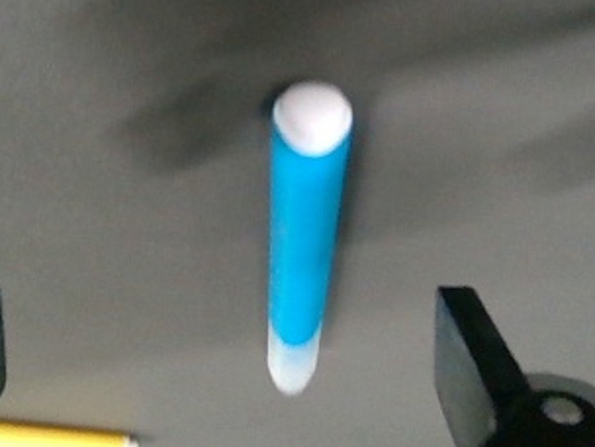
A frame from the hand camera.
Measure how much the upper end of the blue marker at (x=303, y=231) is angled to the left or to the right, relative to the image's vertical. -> right by 5 deg
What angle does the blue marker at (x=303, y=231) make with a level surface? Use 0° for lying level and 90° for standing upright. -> 0 deg
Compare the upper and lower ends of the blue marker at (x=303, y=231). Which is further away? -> lower
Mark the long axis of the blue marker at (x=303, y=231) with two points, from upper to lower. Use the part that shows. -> (x=316, y=82) and (x=289, y=393)
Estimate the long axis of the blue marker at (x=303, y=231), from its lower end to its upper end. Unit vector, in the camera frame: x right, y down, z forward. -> x=0.04, y=-0.51, z=-0.86
